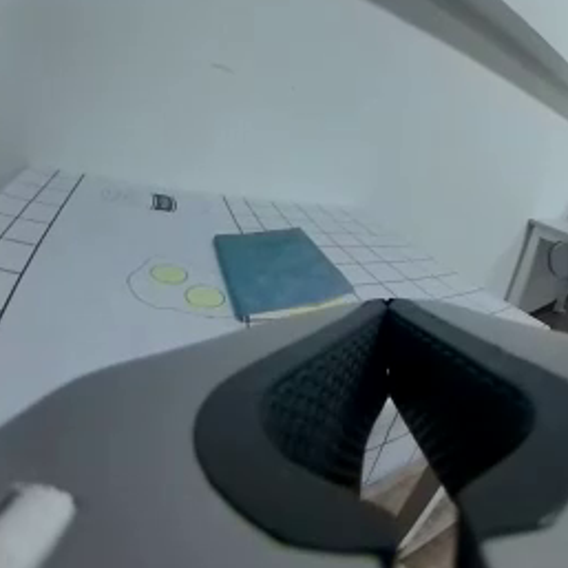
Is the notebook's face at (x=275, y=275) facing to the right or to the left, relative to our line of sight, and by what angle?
5 degrees right
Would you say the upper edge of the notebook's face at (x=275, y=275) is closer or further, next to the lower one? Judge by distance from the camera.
further
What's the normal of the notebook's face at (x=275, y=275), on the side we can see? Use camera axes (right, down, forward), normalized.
x=0.06, y=-0.82, z=-0.57
